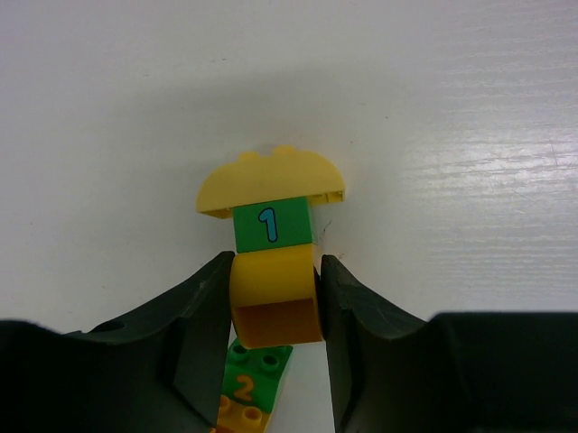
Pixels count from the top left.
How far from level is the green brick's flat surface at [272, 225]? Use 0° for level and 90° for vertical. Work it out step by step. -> Normal (right, down, forward): x=-0.14, y=-0.05, z=-0.99
Up: x=-0.25, y=0.18, z=-0.95
Result: 15 degrees
